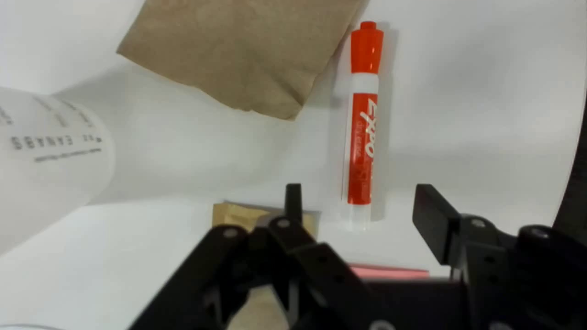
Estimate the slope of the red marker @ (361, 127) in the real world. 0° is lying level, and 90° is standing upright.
0°

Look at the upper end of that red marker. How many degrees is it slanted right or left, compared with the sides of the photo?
4° right

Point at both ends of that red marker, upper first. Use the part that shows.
(368, 21) and (355, 226)

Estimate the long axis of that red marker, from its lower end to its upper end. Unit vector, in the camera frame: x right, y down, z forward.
x=0.03, y=-0.98, z=-0.17

